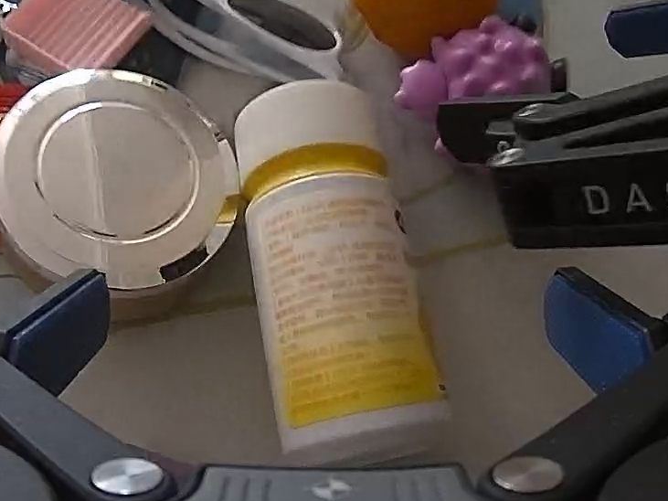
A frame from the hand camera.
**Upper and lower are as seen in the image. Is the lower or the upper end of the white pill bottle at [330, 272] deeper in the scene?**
The upper end.

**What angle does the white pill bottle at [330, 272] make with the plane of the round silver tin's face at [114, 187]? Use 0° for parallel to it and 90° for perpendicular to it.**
2 deg.

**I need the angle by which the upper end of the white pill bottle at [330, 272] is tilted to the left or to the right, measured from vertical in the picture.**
To the left by 9 deg.

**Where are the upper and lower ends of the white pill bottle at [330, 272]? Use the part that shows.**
[301, 80] and [361, 462]

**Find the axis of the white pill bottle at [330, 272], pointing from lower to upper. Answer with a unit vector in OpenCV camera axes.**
x=-0.15, y=-0.91, z=0.39

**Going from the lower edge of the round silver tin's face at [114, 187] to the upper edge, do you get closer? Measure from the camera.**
No.

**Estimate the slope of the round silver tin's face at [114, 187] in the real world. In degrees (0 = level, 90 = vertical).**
15 deg.

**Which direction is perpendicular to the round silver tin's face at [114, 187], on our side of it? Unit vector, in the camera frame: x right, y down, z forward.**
x=0.35, y=-0.39, z=-0.85

